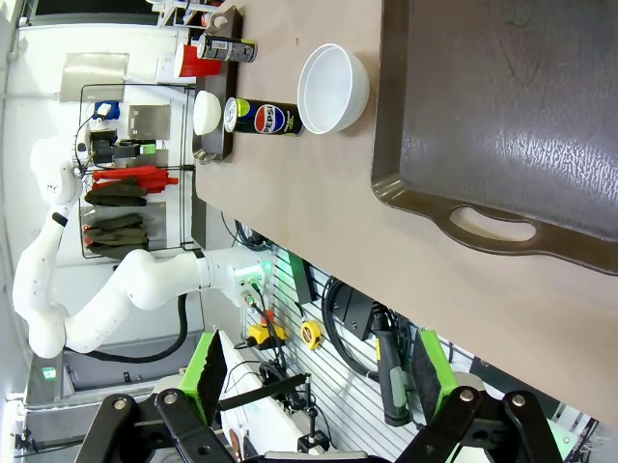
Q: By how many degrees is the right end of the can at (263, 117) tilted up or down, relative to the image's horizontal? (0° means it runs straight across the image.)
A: down by 5 deg
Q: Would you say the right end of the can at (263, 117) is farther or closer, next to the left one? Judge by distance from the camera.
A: farther
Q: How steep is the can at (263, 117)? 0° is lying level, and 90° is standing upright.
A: 88 deg
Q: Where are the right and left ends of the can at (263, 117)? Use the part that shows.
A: (303, 121) and (223, 114)
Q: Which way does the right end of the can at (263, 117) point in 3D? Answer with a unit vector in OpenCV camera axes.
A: x=0.85, y=-0.06, z=0.52
